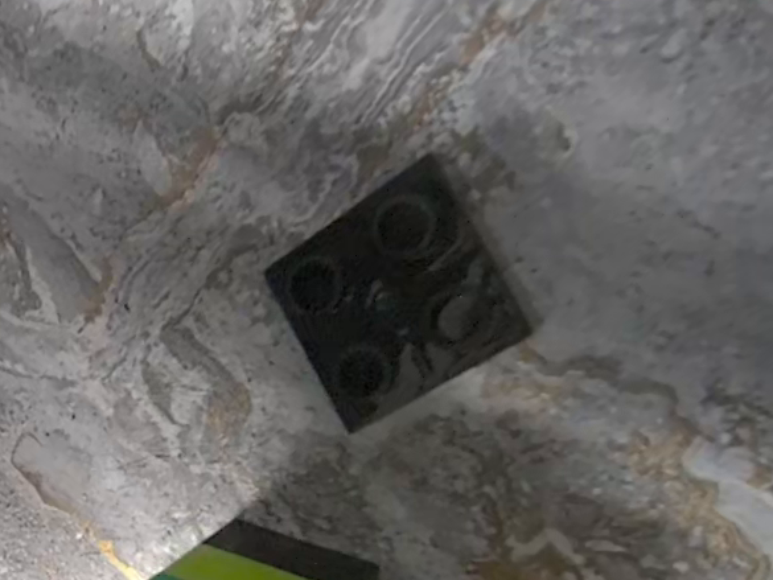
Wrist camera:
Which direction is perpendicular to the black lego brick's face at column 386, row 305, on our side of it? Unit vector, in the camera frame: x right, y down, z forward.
[-0.11, 0.10, -0.99]
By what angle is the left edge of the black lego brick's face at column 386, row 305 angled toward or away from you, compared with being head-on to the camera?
away from me by 6 degrees
